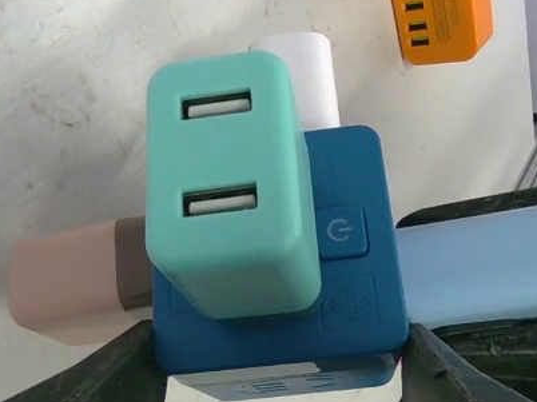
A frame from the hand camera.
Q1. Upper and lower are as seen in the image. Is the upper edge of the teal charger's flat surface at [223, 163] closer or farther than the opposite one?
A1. Farther.

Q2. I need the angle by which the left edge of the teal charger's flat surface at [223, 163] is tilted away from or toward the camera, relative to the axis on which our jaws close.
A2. Toward by 1°.

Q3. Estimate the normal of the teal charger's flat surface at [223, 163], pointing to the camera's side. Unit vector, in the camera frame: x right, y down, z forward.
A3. x=-0.05, y=-0.36, z=-0.93

